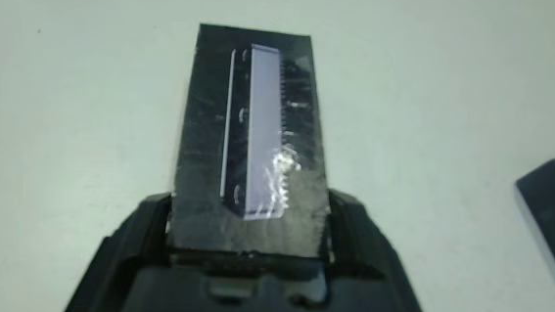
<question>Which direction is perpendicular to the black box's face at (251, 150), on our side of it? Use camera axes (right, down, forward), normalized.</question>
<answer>[0.15, -0.60, -0.79]</answer>
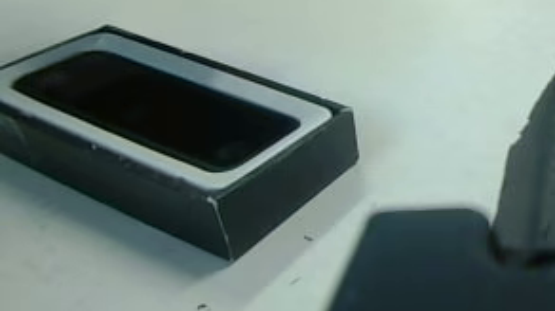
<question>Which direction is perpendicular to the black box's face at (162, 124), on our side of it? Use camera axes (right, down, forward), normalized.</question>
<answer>[-0.18, -0.78, -0.60]</answer>
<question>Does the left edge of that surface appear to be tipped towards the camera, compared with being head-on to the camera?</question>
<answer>No.</answer>
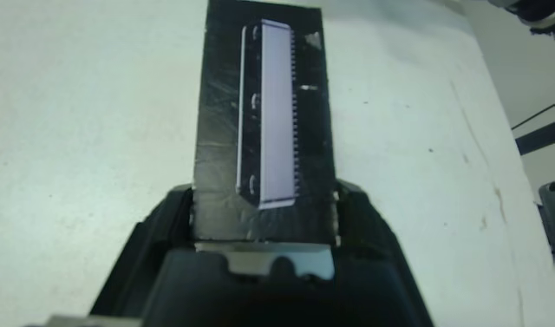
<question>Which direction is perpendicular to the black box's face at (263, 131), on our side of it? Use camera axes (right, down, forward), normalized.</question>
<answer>[0.10, -0.46, -0.88]</answer>
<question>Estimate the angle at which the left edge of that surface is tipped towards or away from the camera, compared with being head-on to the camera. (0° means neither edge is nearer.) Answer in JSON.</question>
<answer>{"direction": "towards", "degrees": 3}</answer>
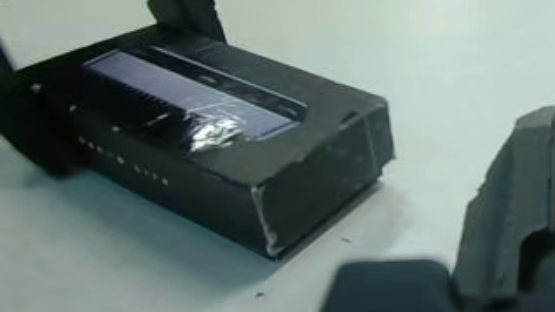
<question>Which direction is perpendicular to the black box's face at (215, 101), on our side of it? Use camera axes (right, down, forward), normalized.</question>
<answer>[-0.22, -0.78, -0.58]</answer>
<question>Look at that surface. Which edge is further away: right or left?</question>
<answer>Left.</answer>
